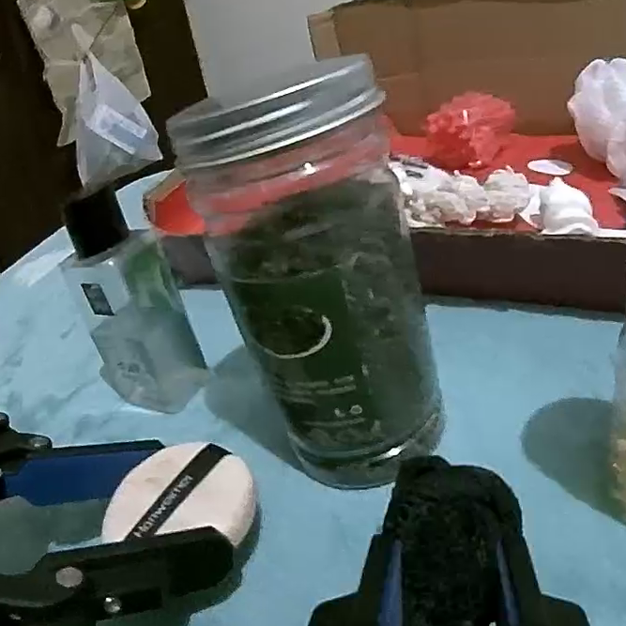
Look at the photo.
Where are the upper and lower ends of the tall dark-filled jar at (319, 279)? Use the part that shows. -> (262, 77) and (385, 482)
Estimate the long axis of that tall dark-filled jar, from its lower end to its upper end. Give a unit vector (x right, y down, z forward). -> [-0.28, -0.84, -0.47]
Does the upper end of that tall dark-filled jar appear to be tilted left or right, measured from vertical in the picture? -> left
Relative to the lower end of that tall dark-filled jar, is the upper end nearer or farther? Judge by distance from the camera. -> nearer
